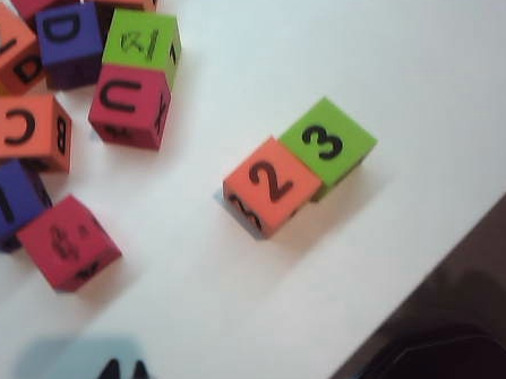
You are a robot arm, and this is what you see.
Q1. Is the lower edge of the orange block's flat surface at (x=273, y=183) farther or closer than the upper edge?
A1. closer

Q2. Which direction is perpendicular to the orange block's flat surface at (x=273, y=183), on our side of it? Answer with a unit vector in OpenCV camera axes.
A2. x=0.04, y=-0.24, z=-0.97

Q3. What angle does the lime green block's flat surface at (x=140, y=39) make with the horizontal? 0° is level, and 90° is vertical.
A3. 0 degrees

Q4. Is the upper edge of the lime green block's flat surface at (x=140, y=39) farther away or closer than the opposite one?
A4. farther away

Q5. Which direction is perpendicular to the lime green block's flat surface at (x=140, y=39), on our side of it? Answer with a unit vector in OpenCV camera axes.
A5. x=0.04, y=-0.26, z=-0.97

